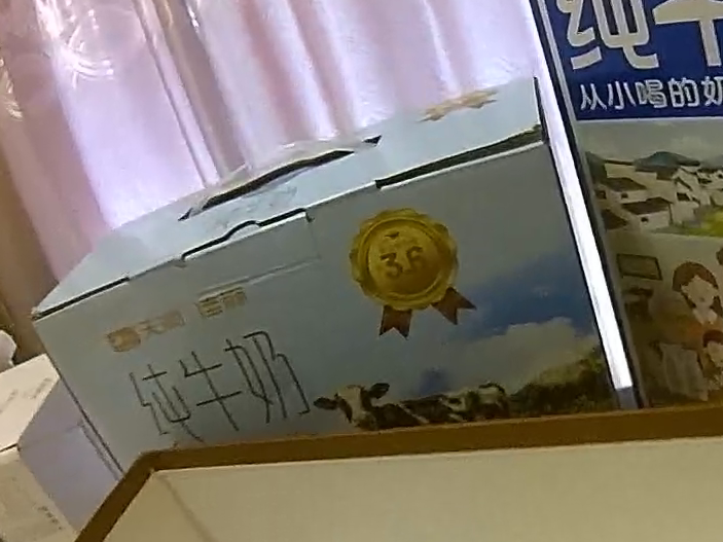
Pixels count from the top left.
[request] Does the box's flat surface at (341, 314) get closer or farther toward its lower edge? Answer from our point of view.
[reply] farther
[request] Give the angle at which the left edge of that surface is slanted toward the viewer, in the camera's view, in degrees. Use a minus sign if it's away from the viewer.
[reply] -13
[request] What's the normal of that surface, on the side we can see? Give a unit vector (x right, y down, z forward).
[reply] [-0.17, 0.42, -0.89]
